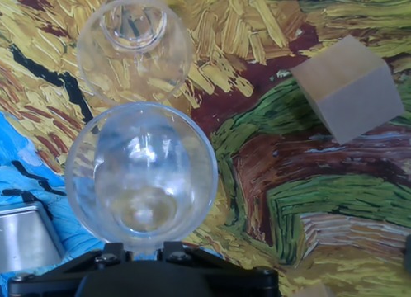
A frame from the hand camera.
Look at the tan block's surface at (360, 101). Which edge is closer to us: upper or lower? the upper edge
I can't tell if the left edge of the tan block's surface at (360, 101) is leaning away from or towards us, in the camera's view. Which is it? towards us
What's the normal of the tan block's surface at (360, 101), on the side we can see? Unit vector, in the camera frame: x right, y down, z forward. (0.17, 0.60, -0.78)
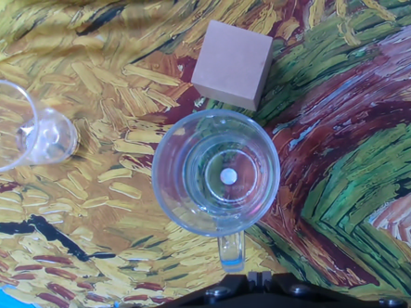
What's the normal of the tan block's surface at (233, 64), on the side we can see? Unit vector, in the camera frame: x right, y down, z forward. (-0.16, -0.07, -0.98)
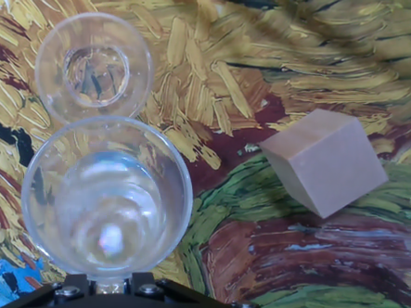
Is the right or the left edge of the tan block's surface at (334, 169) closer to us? the left edge
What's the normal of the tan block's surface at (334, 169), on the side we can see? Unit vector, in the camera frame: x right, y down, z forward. (0.24, 0.21, -0.95)
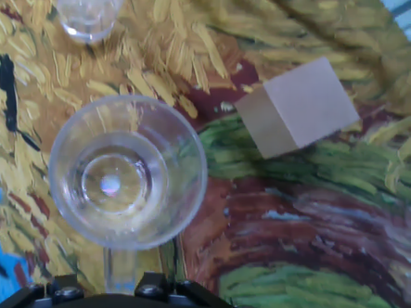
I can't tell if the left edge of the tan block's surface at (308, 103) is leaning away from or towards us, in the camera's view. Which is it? towards us
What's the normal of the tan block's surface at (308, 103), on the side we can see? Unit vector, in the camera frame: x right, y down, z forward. (0.31, -0.17, -0.94)
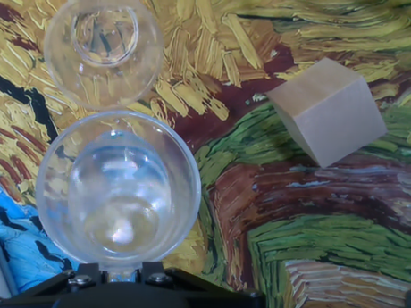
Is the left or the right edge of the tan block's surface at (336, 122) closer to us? the left edge
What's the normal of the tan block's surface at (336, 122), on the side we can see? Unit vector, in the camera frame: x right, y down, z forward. (0.22, 0.47, -0.86)
